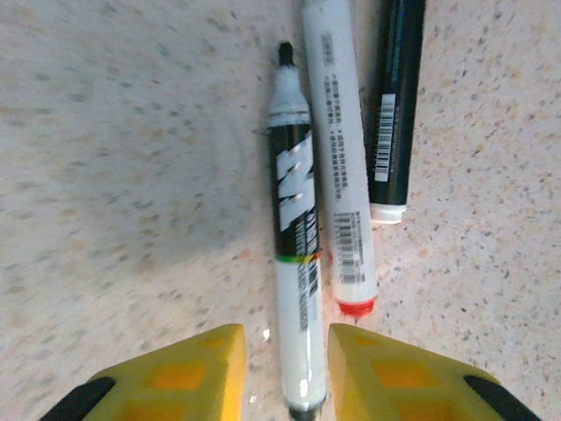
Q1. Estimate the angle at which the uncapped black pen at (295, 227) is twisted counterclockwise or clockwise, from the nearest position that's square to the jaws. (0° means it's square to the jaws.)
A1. 3 deg CCW

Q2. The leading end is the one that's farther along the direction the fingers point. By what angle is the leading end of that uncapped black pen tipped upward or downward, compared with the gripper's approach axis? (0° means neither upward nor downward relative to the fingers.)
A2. 73 deg up

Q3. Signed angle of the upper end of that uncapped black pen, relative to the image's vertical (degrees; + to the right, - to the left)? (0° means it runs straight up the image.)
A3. -3

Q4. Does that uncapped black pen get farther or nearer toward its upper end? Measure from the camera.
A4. nearer

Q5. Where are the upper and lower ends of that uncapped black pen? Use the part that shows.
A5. (284, 41) and (306, 420)

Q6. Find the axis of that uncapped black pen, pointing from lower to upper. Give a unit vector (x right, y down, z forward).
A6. [-0.06, -0.99, -0.15]

